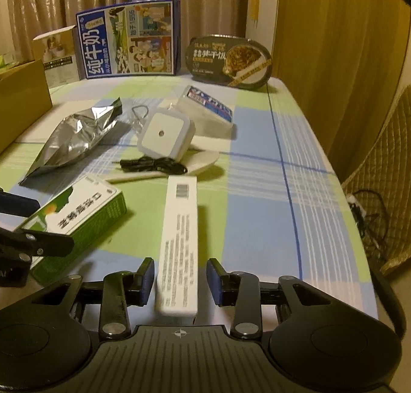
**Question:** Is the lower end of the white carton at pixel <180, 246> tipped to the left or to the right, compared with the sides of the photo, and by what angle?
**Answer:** to the left by 4 degrees

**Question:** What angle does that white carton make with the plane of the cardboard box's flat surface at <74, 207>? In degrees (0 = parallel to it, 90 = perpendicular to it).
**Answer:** 0 degrees

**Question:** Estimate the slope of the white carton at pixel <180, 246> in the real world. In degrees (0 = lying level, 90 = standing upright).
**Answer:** 2 degrees

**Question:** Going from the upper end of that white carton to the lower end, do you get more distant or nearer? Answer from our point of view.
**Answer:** nearer

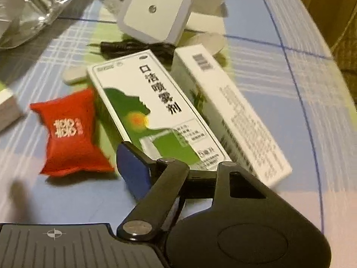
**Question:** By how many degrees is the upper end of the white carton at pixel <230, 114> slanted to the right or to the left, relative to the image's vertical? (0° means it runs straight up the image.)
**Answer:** to the left by 34 degrees

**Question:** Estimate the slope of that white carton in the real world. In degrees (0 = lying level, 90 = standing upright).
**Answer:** 4 degrees

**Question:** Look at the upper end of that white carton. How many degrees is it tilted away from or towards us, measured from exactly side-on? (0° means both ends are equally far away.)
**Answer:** away from us by 26 degrees

